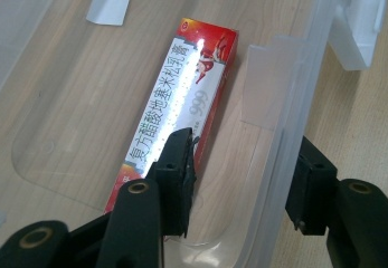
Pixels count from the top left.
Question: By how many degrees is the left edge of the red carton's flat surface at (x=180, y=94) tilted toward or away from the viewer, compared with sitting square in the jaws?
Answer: Away from the viewer by 2 degrees.

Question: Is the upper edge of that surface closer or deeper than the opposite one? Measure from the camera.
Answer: Deeper.

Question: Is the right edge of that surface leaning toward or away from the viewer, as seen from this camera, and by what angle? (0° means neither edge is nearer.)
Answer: Toward the viewer by 9 degrees.

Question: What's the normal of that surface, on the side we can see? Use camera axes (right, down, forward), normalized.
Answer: [-0.09, -0.24, -0.97]

